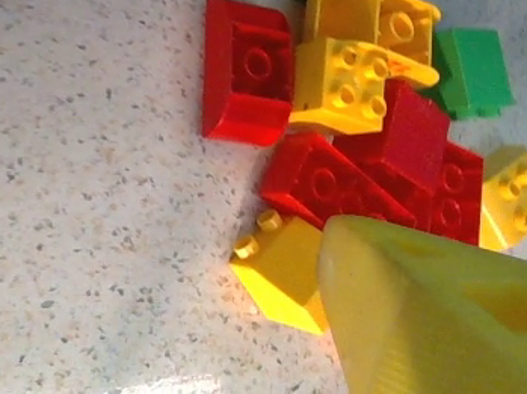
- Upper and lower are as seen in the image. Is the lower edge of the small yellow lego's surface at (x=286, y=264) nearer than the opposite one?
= yes
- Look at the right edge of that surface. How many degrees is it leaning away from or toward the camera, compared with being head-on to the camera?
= away by 1 deg
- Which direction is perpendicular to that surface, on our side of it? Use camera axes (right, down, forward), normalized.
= [-0.01, -0.59, -0.81]
